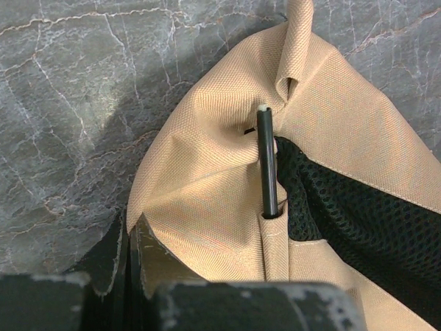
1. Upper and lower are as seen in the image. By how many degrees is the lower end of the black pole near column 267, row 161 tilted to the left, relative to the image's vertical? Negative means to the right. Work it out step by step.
Ends: lower column 271, row 218; upper column 263, row 104
Result: -4
